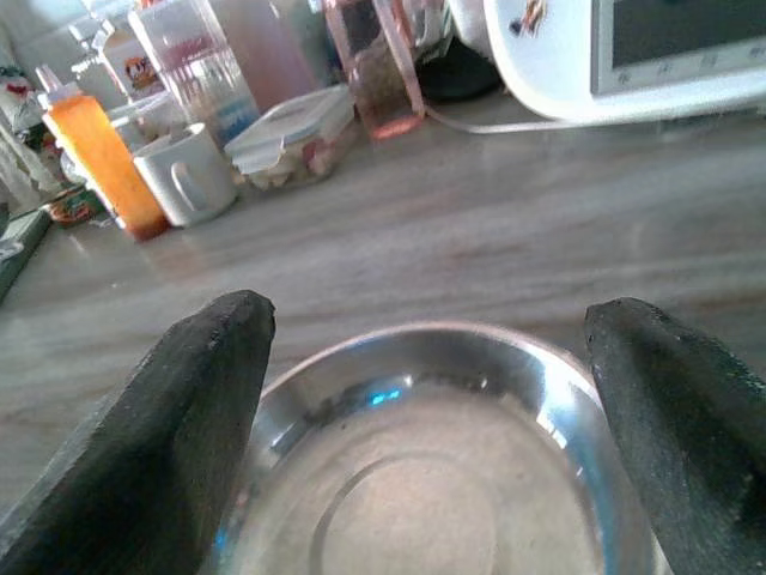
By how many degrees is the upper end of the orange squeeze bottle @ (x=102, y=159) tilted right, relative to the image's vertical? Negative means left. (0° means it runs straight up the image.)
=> -34
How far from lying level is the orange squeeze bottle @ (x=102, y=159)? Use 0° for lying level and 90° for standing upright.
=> 85°.
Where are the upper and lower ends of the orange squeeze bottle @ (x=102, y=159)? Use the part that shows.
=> (x=40, y=67) and (x=153, y=236)
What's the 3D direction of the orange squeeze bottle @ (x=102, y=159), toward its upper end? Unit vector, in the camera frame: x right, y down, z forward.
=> (-0.36, -0.81, -0.46)
